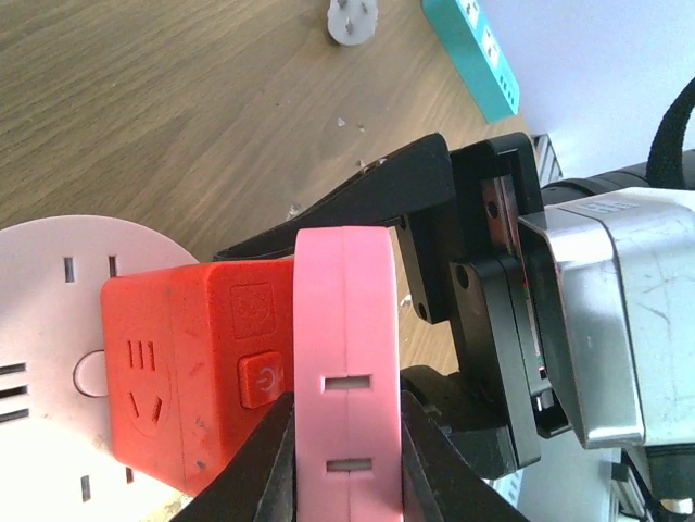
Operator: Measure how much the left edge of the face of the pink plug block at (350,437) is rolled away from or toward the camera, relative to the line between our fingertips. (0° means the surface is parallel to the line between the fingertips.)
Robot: toward by 3 degrees
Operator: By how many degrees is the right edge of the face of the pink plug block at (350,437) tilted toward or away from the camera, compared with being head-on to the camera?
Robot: away by 3 degrees
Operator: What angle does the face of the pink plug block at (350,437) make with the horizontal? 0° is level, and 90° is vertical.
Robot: 45 degrees
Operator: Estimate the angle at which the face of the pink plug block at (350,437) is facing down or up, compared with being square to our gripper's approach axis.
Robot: up by 31 degrees
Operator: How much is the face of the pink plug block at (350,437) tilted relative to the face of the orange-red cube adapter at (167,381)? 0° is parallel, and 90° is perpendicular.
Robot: 43 degrees
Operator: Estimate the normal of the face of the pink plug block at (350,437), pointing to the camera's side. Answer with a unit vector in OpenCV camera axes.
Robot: [0.05, -0.10, -0.99]
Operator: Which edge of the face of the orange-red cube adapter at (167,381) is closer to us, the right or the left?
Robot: right
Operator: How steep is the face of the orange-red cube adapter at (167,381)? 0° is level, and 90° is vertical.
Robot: 88 degrees
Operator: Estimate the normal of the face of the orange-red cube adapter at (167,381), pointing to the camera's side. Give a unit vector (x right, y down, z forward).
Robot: [-0.64, 0.03, -0.77]
